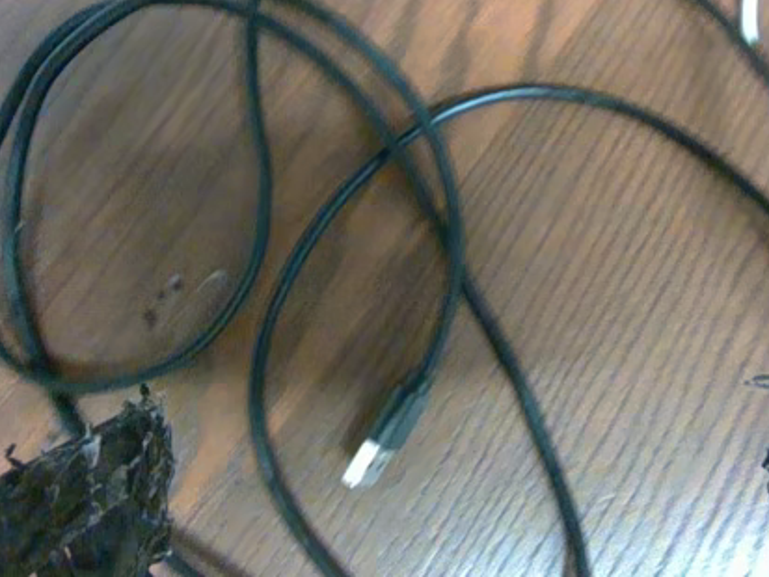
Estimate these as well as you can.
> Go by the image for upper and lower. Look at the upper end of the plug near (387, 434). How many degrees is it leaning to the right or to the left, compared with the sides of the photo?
33 degrees to the right
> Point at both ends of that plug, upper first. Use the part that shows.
(421, 382) and (351, 488)
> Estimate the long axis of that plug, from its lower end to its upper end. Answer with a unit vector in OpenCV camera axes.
x=0.56, y=-0.83, z=0.02
